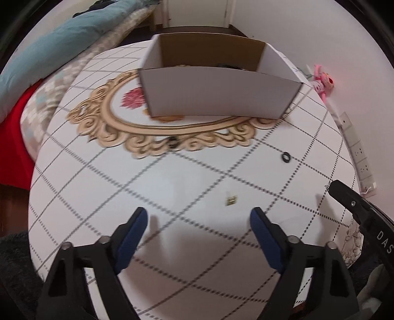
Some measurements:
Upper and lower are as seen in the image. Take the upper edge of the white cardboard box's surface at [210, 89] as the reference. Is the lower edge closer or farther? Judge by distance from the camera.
Farther.
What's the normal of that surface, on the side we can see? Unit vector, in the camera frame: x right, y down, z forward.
[0.05, 0.91, -0.41]
